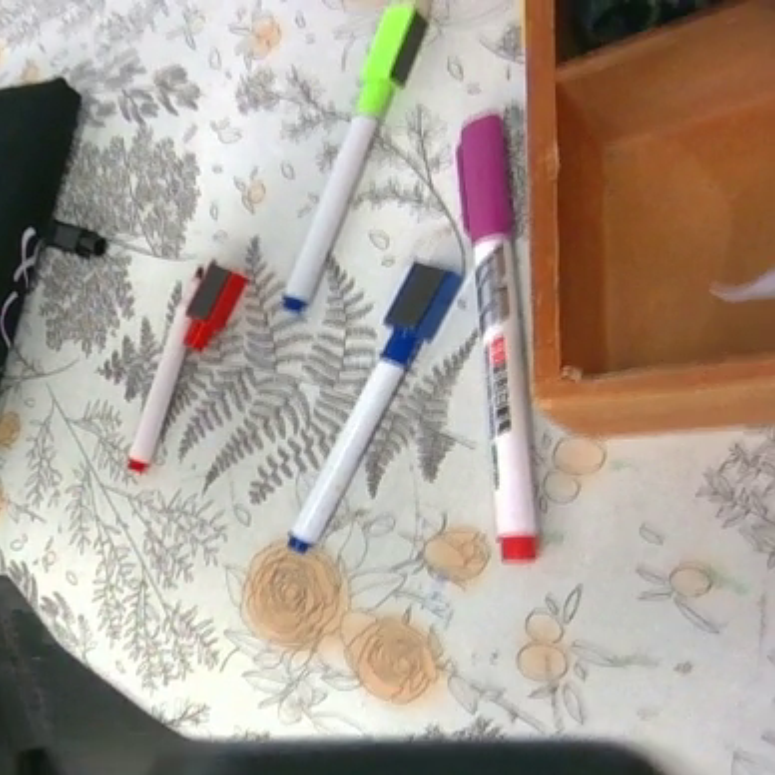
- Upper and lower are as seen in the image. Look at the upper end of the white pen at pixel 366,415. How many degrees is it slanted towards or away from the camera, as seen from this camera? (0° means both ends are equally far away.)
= Towards by 4°.
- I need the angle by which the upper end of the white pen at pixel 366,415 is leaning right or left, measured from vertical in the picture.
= Right by 27°.
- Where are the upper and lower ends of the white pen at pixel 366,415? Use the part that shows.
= 441,269 and 296,551
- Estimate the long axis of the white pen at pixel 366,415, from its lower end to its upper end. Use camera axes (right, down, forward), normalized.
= [0.41, -0.91, -0.03]
